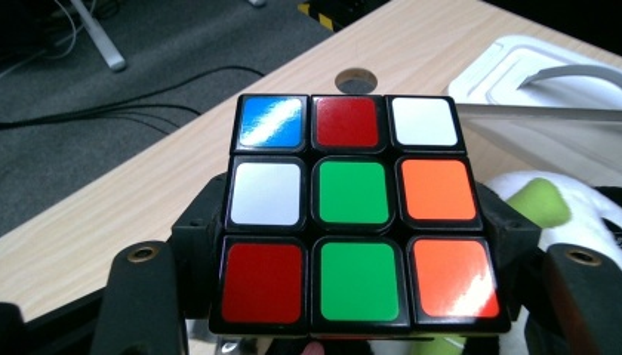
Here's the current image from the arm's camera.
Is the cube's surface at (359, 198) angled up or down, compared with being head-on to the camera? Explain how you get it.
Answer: Normal (right, down, forward): [0.00, -0.46, -0.89]
Result: up
